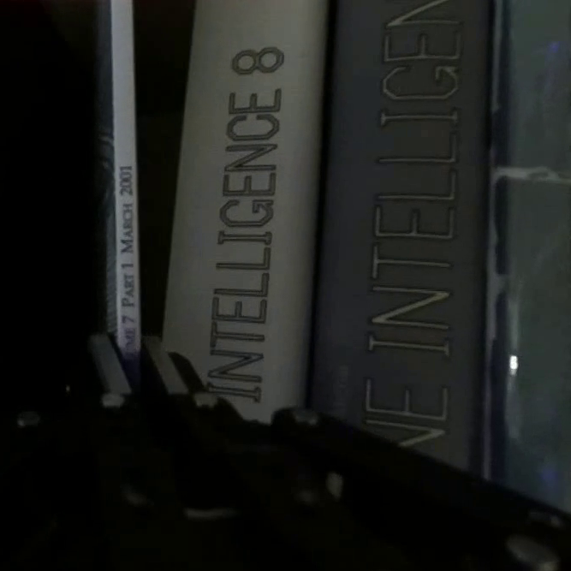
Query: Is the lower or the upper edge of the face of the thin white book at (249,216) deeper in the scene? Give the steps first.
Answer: Normal (right, down, forward): x=0.01, y=-0.19, z=-0.98
Result: upper
